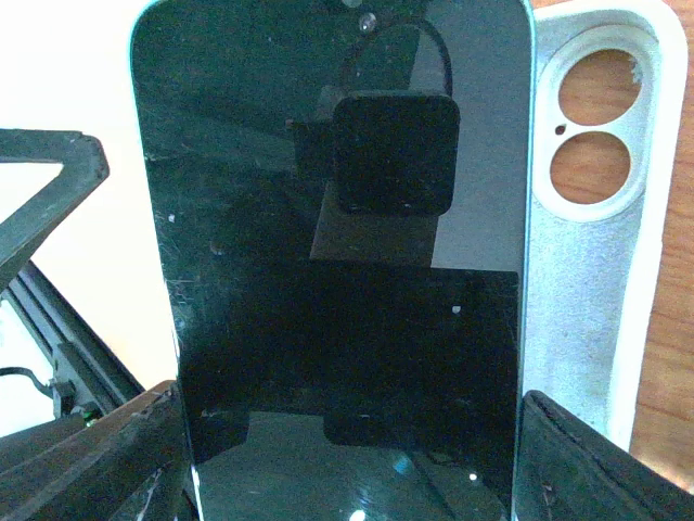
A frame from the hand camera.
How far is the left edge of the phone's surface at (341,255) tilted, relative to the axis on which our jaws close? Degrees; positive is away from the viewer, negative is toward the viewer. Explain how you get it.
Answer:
Normal (right, down, forward): (-0.09, 0.19, -0.98)
Line between the fingertips: (1.00, -0.01, -0.02)
Result: 4
